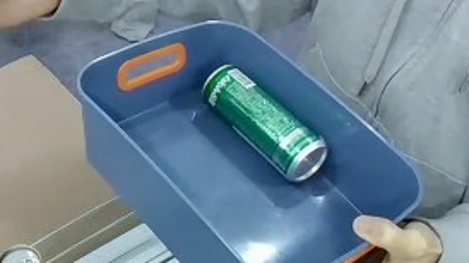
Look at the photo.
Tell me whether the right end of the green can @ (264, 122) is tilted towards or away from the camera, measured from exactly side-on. towards
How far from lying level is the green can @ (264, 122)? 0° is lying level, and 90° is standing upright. 1°
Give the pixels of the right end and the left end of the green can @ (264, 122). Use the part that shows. (316, 171) and (211, 74)
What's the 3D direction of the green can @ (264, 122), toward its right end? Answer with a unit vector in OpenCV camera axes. x=0.62, y=0.61, z=-0.50
